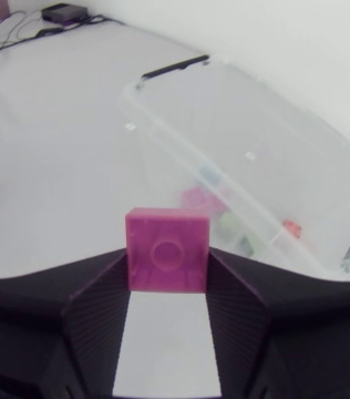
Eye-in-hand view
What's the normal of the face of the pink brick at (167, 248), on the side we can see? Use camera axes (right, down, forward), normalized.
x=-0.01, y=0.13, z=-0.99

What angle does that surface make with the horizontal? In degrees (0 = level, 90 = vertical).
39 degrees

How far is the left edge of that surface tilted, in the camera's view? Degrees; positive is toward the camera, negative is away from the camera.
-2

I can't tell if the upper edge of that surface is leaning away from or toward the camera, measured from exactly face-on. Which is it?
Toward

